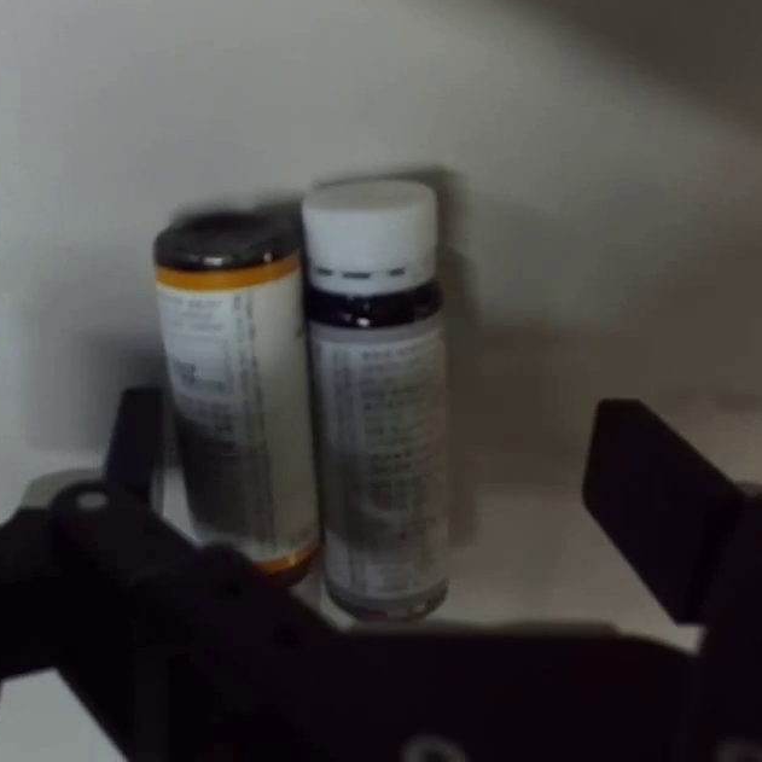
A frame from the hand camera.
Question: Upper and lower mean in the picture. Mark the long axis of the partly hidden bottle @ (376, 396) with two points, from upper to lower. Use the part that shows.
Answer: (366, 181) and (387, 619)

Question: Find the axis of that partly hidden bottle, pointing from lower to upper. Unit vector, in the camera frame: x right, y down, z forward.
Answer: [-0.04, -0.92, -0.40]

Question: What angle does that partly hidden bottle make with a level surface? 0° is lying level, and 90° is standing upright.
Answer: 2 degrees

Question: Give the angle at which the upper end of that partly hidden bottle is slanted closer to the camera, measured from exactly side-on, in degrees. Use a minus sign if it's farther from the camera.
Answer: 26

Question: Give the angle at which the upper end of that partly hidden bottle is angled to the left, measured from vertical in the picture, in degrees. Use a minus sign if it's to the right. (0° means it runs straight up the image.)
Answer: 3

